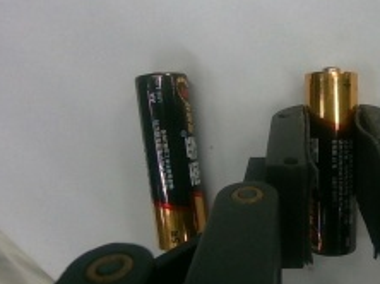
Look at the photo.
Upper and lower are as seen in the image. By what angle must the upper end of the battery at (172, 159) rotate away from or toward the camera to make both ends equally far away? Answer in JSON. {"turn": "away", "degrees": 7}
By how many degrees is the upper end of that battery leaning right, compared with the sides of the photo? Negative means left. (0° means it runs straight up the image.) -8
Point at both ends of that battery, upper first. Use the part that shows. (161, 72) and (184, 246)
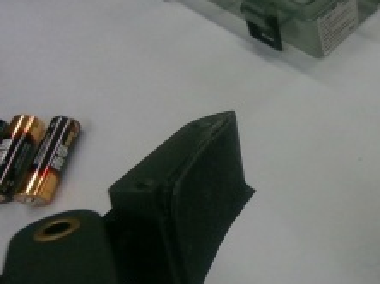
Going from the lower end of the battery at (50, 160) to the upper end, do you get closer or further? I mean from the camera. further
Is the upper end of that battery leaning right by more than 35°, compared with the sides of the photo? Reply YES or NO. NO
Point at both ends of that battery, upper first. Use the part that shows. (69, 117) and (30, 205)
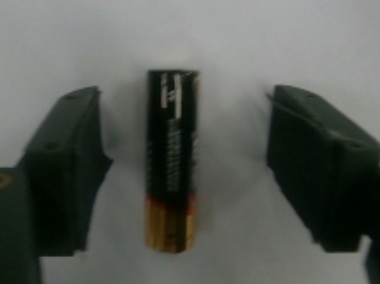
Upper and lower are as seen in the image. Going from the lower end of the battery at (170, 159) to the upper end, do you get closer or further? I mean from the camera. closer
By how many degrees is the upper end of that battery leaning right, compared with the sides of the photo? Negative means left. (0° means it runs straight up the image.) 1
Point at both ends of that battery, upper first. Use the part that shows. (171, 70) and (169, 251)
